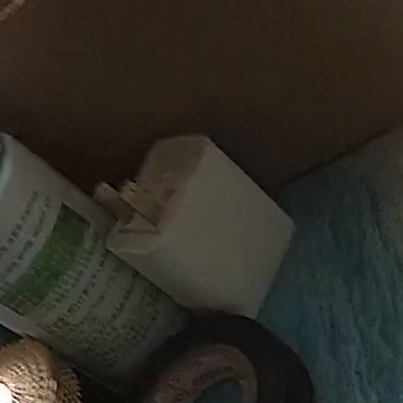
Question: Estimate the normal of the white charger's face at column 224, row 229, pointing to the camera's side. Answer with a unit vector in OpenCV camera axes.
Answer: [0.54, -0.01, -0.84]

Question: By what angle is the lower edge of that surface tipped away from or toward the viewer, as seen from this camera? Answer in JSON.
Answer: {"direction": "away", "degrees": 2}

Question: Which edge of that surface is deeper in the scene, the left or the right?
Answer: Right

